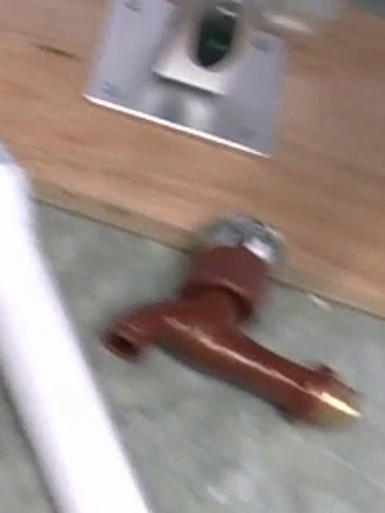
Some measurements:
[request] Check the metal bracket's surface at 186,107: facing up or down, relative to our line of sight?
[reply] Up
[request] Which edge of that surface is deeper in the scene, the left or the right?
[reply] Right
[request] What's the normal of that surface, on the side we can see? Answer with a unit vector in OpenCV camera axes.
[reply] (0.39, -0.61, -0.69)
